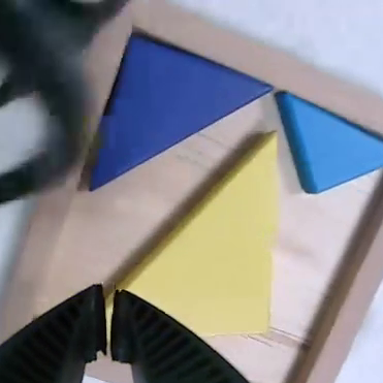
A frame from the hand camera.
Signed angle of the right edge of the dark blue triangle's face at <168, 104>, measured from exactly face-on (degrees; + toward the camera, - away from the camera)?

-5

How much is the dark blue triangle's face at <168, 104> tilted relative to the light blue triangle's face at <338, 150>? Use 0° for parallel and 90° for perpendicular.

2 degrees

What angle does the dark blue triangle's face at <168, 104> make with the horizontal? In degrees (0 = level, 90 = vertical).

2 degrees

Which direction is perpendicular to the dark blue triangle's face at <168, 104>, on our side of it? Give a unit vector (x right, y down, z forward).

x=0.13, y=0.00, z=-0.99

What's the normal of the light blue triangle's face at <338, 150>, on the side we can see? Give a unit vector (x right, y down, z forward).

x=0.15, y=0.03, z=-0.99

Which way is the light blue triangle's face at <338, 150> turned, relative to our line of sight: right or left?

right

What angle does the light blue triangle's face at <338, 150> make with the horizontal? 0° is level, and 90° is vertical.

1 degree

